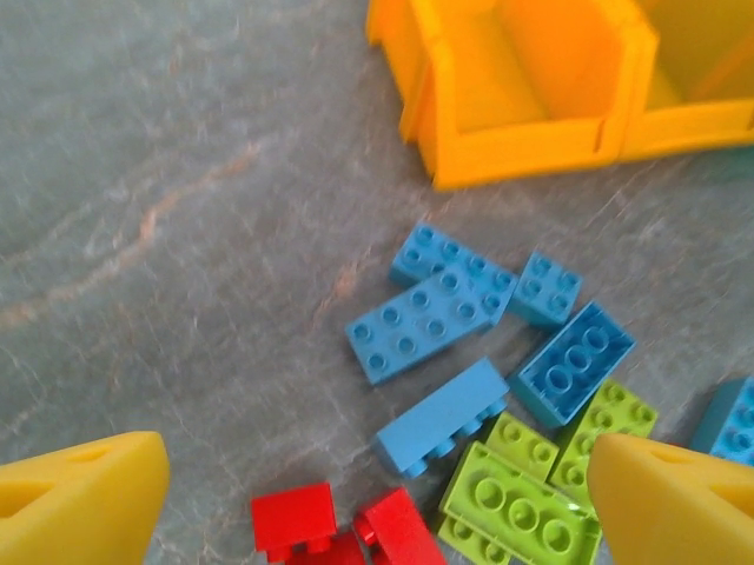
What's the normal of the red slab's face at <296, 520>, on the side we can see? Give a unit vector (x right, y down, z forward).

x=0.13, y=-0.43, z=-0.89

